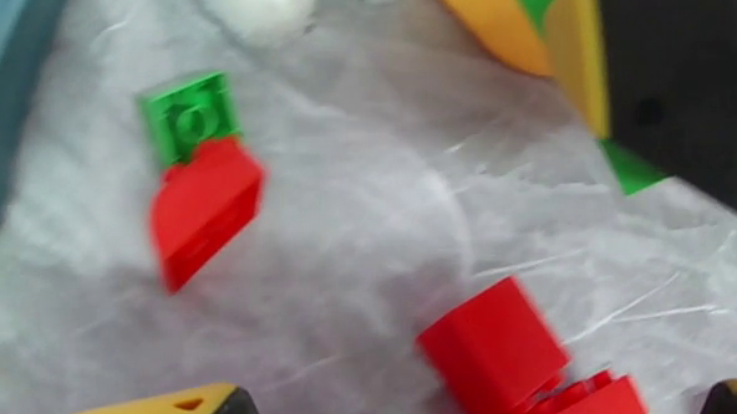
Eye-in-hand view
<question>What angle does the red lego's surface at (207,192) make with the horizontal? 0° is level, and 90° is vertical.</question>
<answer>2 degrees</answer>
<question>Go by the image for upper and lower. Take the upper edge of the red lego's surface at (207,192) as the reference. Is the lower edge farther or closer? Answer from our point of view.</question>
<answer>closer</answer>
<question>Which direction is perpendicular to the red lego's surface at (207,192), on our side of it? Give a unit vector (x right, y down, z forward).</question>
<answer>(0.24, -0.49, -0.84)</answer>
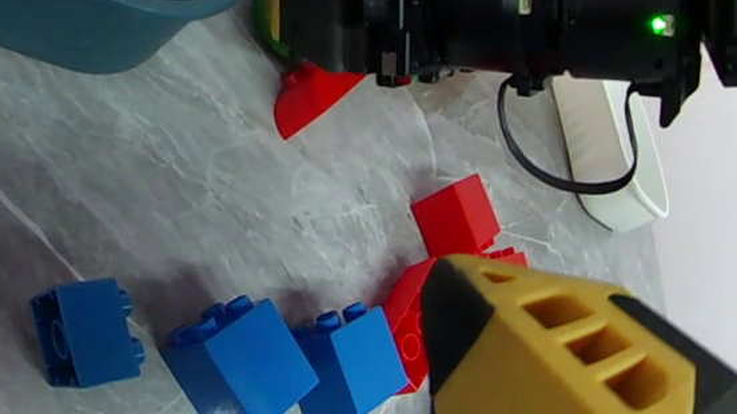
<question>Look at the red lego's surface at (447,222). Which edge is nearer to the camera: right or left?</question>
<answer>the right edge</answer>
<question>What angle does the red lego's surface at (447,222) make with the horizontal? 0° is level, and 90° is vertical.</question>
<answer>90 degrees</answer>
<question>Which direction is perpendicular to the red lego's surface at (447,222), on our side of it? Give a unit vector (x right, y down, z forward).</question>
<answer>(-0.60, 0.20, -0.78)</answer>
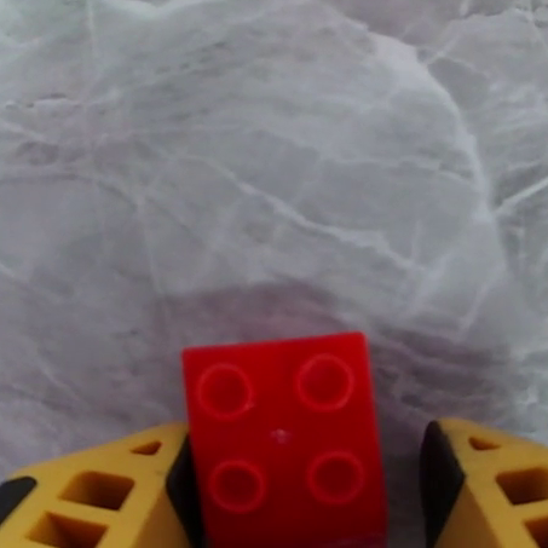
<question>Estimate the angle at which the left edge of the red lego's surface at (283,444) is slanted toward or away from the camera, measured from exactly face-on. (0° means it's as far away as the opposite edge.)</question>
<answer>away from the camera by 5 degrees</answer>
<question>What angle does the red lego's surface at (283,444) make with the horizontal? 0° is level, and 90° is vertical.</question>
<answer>2 degrees</answer>
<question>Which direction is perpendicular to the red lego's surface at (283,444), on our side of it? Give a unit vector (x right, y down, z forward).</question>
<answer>(-0.10, -0.15, -0.98)</answer>
